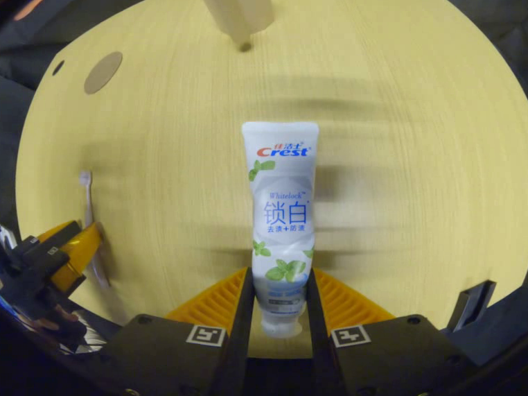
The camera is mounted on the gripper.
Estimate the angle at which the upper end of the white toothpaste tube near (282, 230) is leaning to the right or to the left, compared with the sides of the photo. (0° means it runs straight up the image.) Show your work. Ends: upper (283, 121); lower (278, 337)
Result: Right by 1°.
